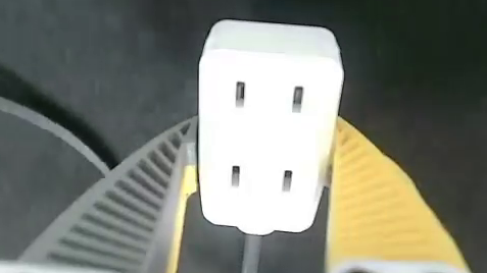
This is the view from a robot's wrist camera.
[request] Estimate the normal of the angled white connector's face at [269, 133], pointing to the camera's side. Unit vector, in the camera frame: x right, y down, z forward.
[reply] [-0.06, 0.61, -0.79]
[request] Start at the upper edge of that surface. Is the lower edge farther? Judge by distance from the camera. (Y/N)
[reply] Y
